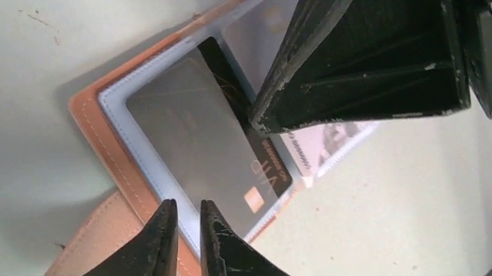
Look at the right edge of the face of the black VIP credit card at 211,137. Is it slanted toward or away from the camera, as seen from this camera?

Away

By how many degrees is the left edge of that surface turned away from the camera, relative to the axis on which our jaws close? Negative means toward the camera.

-31

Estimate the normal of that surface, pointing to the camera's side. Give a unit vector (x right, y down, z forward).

(0.63, -0.01, -0.78)

